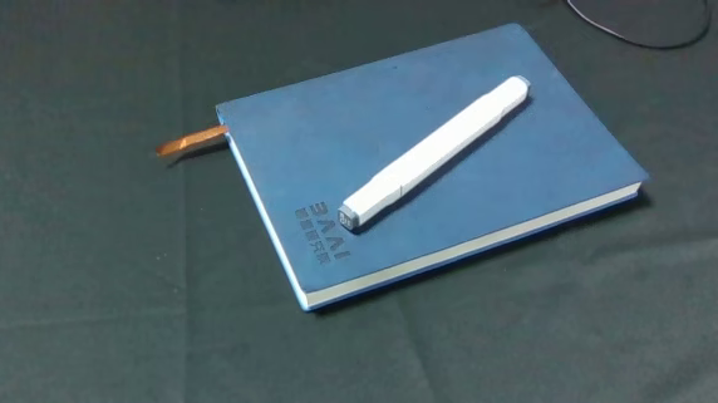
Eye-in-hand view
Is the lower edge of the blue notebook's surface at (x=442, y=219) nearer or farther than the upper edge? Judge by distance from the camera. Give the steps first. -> Normal (right, down, forward): (0.03, -0.67, -0.75)
Result: Nearer
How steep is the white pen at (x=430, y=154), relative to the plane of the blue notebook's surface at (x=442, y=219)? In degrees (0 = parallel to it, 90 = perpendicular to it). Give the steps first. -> Ends: left (x=341, y=223); right (x=526, y=79)
Axis, right to left (right, down, forward): (-0.69, 0.52, -0.50)
Other normal: (0.03, -0.67, -0.75)
Result: 0°
